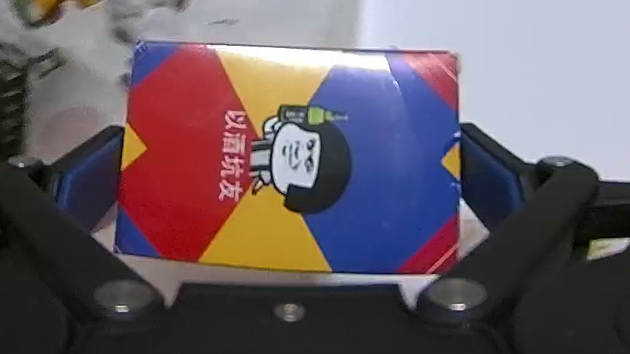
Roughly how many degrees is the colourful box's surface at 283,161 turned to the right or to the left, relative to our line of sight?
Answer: 4 degrees left
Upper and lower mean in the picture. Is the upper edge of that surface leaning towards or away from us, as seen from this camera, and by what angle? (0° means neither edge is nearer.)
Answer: 6 degrees away
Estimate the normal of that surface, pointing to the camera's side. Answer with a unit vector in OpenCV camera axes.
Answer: (-0.01, -0.08, -1.00)
